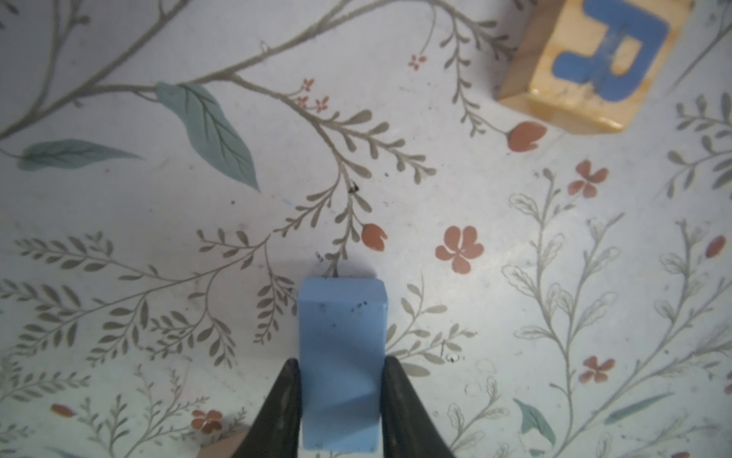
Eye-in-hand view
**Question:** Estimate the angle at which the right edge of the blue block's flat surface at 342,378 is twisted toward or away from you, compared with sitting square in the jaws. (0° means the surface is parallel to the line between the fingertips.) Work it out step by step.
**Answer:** Normal (right, down, forward): (0.08, 0.23, -0.97)
Line between the fingertips: (1.00, 0.00, 0.09)
Result: 1 deg toward

